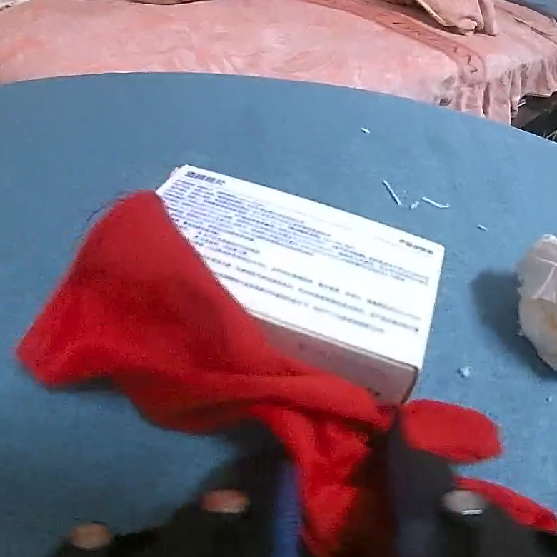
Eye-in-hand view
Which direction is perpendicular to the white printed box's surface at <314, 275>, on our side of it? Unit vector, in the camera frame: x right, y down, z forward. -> (0.07, -0.68, -0.73)
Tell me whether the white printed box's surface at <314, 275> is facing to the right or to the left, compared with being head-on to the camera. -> right
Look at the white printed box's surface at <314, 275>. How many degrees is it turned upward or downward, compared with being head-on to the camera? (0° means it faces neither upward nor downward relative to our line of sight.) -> up by 44°
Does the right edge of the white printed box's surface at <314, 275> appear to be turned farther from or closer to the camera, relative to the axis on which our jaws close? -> farther
